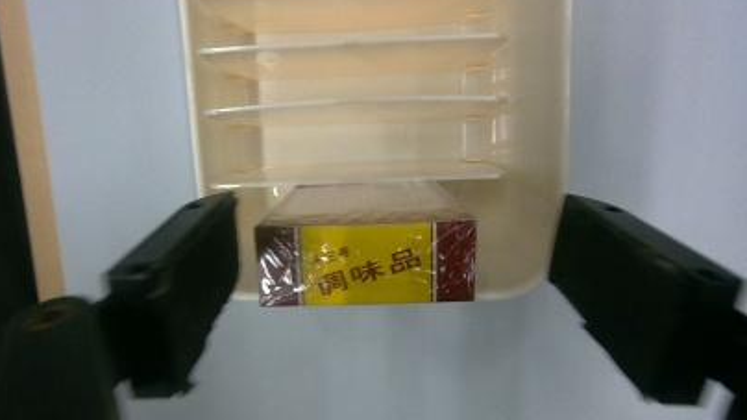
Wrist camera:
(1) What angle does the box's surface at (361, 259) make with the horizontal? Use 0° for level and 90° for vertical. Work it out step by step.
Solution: Normal (right, down, forward): [0.05, 0.21, -0.98]
Up: [0.01, 0.18, -0.98]
Result: 3 degrees
